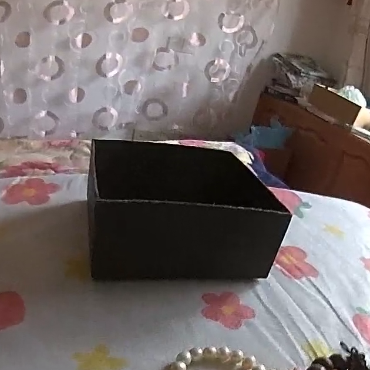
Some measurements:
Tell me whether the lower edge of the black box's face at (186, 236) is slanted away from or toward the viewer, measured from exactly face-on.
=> Away from the viewer
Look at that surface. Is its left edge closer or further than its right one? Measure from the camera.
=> Closer
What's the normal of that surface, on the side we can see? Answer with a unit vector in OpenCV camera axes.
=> x=0.21, y=0.41, z=-0.89
